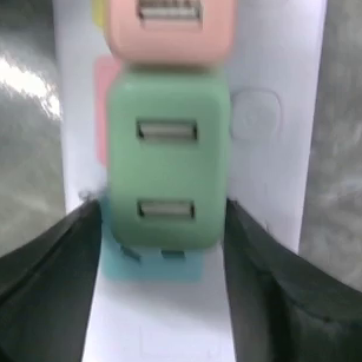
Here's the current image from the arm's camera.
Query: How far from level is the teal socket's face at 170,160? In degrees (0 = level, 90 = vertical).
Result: 2 degrees.
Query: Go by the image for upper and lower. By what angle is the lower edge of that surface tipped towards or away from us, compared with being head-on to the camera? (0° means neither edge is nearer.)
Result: 22 degrees away.
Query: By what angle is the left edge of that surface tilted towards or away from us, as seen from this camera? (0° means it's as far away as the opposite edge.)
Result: 2 degrees away.
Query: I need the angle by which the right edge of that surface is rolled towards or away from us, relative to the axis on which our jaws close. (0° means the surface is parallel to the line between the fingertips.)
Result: 1 degree towards.
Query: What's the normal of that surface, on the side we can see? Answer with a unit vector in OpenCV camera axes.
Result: (-0.02, 0.41, -0.91)
